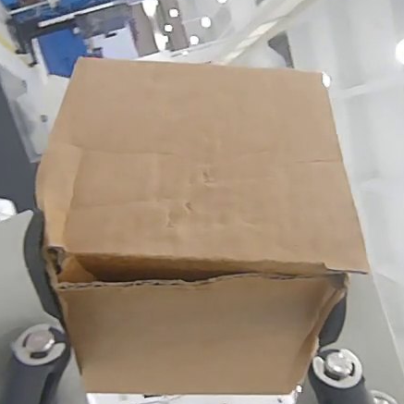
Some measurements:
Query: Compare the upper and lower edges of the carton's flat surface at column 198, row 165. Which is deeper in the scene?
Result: Upper
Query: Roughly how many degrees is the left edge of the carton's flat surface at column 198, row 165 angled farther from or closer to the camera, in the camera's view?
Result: Closer by 5 degrees
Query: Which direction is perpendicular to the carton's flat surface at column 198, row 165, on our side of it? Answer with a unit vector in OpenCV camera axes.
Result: x=0.07, y=-0.65, z=-0.76
